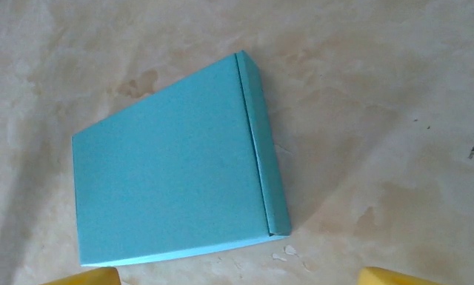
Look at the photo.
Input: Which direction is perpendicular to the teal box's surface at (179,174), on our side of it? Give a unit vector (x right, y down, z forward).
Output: x=-0.48, y=-0.20, z=-0.86
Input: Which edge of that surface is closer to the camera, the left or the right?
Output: The right edge.
